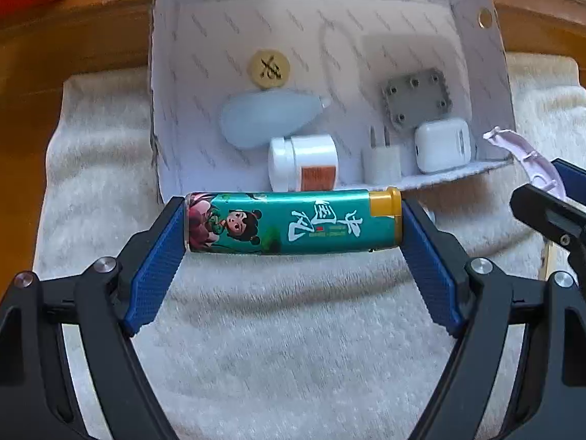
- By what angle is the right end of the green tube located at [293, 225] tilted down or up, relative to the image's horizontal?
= up by 1°
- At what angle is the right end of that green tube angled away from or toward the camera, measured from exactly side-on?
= 0°
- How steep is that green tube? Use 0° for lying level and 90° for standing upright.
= 5°
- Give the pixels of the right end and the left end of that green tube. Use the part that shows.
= [402, 218] and [185, 222]
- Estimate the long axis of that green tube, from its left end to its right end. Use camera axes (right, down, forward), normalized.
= [1.00, -0.02, 0.00]
